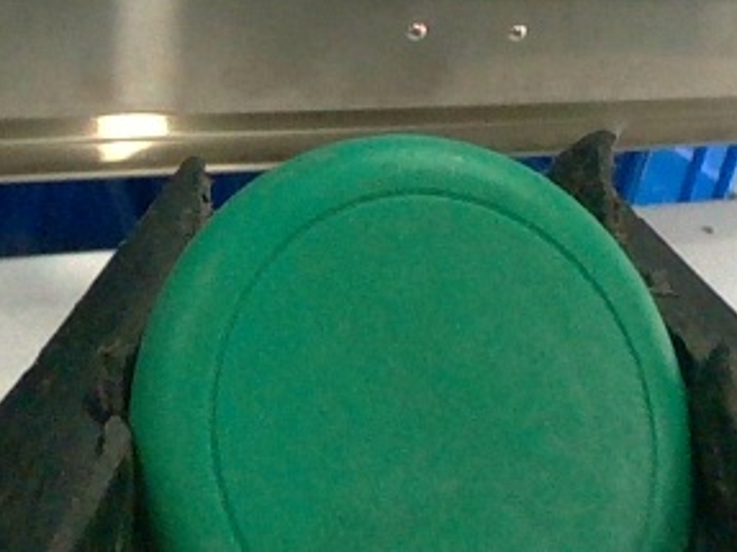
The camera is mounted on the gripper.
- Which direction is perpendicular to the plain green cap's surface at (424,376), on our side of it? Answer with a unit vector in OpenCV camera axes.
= (0.10, -0.12, -0.99)
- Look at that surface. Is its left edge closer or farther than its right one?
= Closer
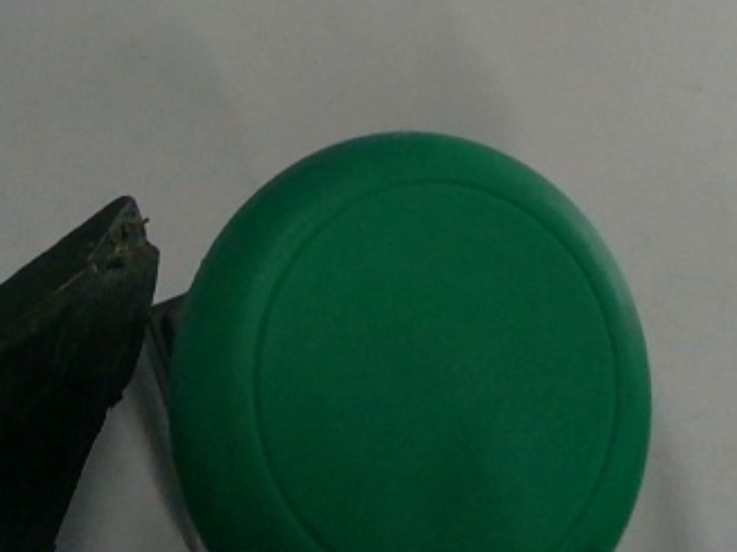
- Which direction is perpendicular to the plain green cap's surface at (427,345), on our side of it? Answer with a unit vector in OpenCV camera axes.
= (0.18, -0.05, -0.98)
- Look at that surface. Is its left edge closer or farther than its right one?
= Closer
